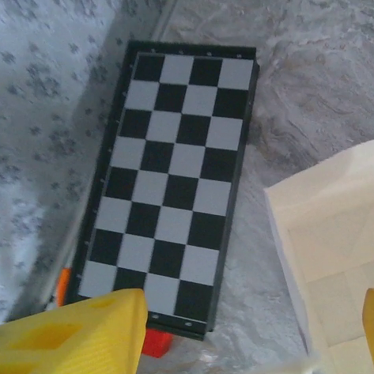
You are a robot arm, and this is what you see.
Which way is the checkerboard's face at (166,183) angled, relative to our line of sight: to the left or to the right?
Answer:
left
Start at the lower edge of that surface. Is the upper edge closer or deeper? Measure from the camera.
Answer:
deeper
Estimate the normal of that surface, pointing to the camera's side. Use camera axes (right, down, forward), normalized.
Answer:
x=-0.33, y=-0.19, z=-0.92
